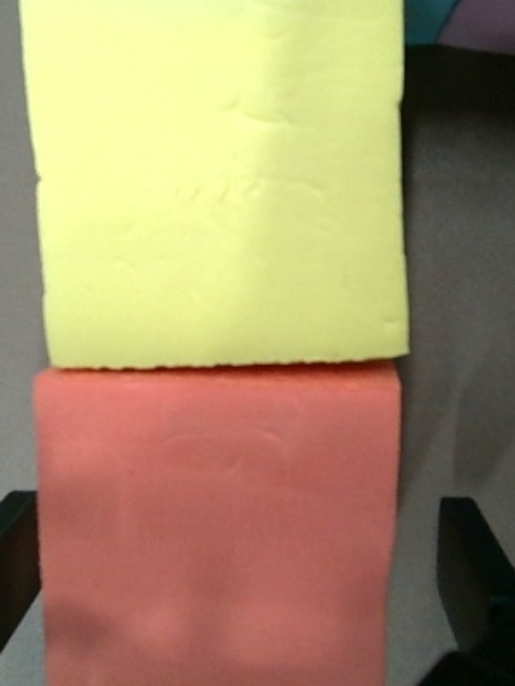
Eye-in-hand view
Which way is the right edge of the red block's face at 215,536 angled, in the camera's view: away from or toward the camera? toward
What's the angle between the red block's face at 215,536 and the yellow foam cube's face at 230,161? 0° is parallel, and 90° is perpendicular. 1°
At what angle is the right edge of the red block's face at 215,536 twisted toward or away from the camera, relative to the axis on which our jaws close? 3° toward
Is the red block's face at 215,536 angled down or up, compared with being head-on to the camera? down
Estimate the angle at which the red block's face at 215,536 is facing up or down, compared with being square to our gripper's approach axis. 0°
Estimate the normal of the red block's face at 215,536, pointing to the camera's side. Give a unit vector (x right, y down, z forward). [-0.10, 0.18, -0.98]
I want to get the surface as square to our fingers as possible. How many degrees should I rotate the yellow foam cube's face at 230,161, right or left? turn it 4° right
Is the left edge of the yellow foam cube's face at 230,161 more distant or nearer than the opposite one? more distant
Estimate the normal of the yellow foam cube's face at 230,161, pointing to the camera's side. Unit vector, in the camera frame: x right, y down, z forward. [-0.11, 0.18, -0.98]
